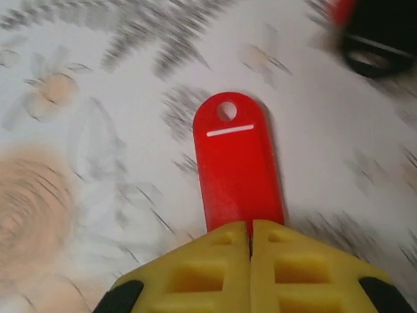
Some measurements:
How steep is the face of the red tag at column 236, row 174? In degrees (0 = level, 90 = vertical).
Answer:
4 degrees
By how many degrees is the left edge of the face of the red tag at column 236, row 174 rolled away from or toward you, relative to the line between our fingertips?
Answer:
away by 1 degree
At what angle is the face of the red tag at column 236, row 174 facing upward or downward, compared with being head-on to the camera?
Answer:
up by 4 degrees
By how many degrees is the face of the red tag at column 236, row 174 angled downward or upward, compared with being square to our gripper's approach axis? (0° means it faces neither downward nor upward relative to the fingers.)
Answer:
up by 40 degrees
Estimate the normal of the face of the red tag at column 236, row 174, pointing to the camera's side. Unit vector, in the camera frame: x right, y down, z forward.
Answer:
[-0.13, -0.13, -0.98]
